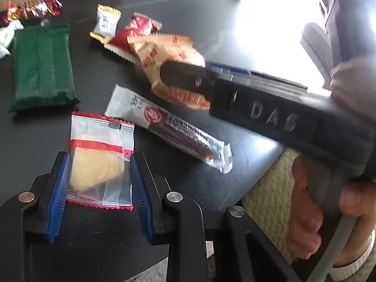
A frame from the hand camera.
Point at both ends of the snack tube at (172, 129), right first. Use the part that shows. (233, 165) and (110, 94)
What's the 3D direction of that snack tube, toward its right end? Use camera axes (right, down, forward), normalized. x=0.83, y=0.48, z=0.27
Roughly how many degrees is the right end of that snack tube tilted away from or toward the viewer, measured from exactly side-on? away by 12°
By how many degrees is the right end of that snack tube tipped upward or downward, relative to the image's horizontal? down by 30°
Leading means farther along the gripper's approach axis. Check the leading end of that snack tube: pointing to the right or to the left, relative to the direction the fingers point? left
